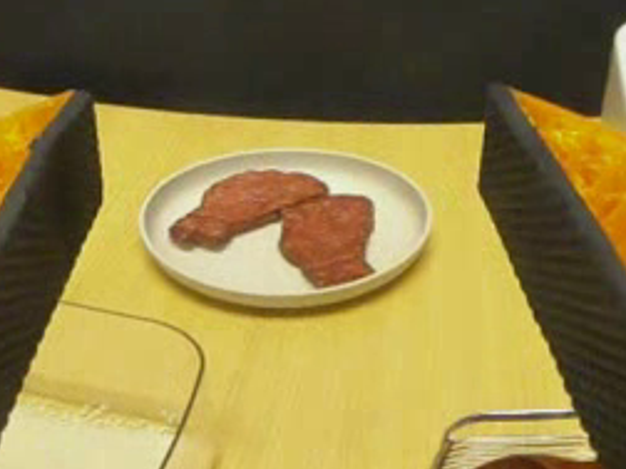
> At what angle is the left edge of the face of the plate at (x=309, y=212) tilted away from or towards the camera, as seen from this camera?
2 degrees away
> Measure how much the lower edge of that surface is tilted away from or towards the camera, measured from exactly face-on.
51 degrees towards
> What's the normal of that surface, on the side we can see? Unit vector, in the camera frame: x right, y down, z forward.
x=-0.03, y=-0.76, z=-0.65
